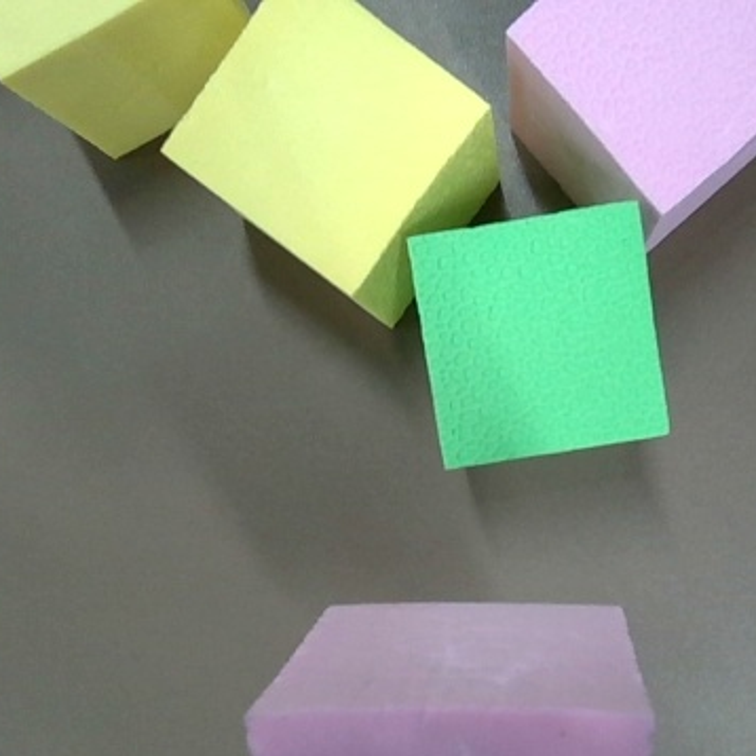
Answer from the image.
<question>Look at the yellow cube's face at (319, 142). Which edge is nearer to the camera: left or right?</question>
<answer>The right edge.</answer>
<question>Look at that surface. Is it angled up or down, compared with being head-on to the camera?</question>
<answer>Up.</answer>
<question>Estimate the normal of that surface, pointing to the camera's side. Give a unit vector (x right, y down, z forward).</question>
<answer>[-0.19, -0.07, -0.98]</answer>
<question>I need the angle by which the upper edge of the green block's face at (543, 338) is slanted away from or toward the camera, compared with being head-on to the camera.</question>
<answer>Away from the camera by 6°.</answer>
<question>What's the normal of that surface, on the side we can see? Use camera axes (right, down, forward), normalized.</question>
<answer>[-0.17, -0.06, -0.98]</answer>
